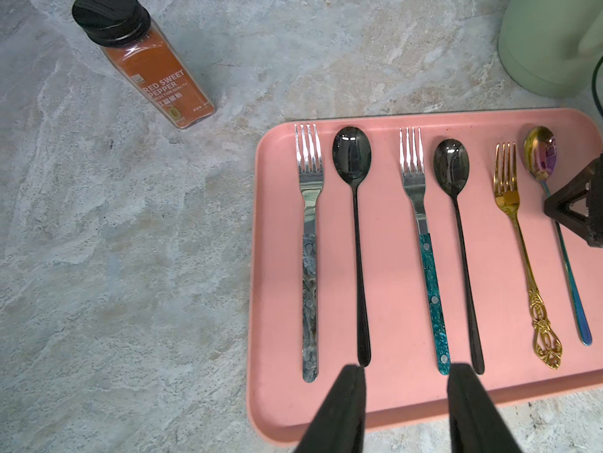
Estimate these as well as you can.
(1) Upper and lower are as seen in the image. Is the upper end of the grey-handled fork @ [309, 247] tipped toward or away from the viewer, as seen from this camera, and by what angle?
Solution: 18 degrees away
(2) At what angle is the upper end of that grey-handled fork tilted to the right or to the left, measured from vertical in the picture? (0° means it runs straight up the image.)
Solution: 0 degrees
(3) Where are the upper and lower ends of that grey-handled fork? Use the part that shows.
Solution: [311, 124] and [308, 382]
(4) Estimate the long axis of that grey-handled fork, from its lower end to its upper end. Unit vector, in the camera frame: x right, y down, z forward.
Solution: [0.01, -0.95, 0.32]
